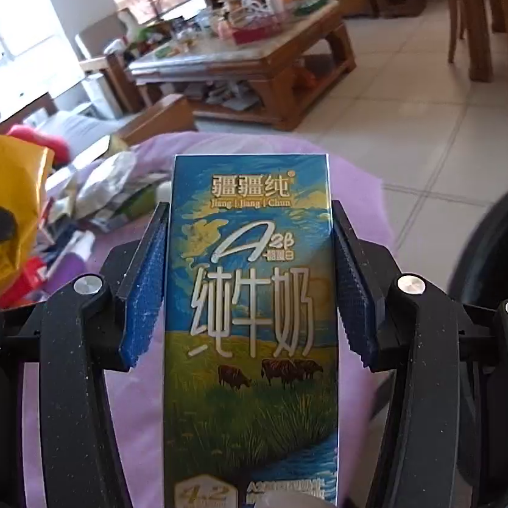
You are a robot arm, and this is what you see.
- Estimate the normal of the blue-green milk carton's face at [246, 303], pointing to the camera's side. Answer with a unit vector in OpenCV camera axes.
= (0.02, -0.19, -0.98)
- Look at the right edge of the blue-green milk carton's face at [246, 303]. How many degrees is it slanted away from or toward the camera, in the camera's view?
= 0°
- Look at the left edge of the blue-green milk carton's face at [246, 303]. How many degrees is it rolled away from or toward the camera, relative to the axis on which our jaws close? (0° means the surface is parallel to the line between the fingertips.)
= Away by 1°
